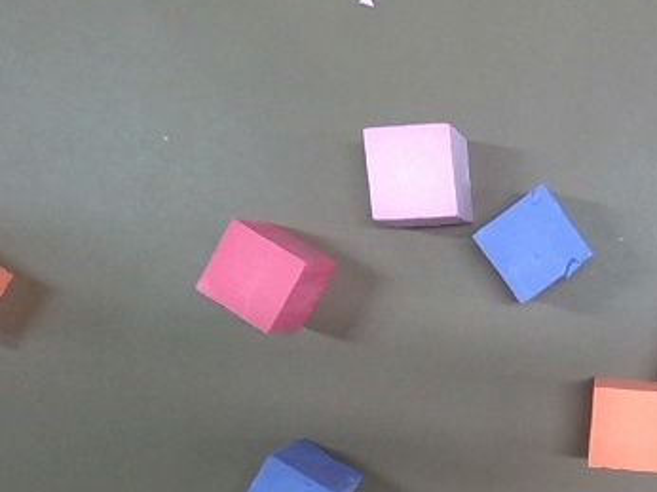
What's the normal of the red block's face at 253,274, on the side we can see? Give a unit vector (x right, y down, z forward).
x=-0.36, y=-0.05, z=-0.93
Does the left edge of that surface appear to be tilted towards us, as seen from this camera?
no
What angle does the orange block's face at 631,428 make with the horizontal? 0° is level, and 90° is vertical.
0 degrees
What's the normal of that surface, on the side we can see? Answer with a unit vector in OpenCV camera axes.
x=-0.37, y=-0.03, z=-0.93
